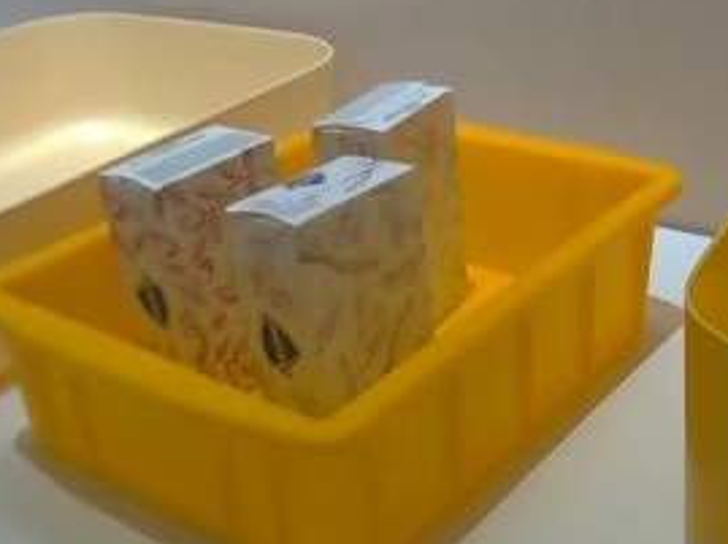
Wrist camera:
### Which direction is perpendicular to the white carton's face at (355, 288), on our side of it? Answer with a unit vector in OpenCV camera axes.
(0.74, 0.18, -0.65)

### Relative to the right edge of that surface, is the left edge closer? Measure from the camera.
Yes

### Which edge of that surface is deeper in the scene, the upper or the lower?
Lower

